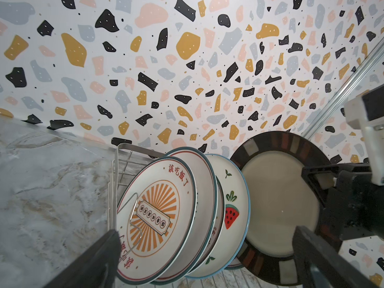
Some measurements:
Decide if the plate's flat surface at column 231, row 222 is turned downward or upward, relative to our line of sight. Up.
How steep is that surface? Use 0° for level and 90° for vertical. 69 degrees.
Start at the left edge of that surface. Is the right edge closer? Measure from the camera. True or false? True.
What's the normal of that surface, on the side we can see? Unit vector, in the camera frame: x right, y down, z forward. (-0.55, -0.48, -0.68)
